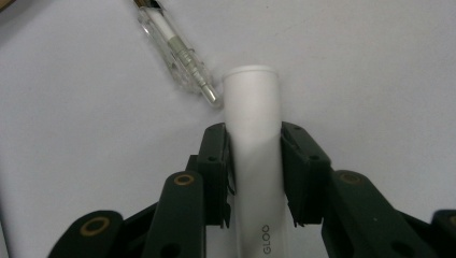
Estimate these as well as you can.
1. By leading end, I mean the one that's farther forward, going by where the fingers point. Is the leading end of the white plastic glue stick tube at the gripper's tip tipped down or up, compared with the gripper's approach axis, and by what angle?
68 degrees up.
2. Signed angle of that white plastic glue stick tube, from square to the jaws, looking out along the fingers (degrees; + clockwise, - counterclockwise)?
-4
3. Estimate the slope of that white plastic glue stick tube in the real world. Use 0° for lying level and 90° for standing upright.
3 degrees.
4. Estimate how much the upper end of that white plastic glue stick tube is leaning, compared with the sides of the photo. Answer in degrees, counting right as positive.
-4
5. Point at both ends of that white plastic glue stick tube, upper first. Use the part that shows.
(248, 66) and (262, 257)
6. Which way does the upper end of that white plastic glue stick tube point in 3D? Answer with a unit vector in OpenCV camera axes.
[-0.06, -0.99, 0.08]
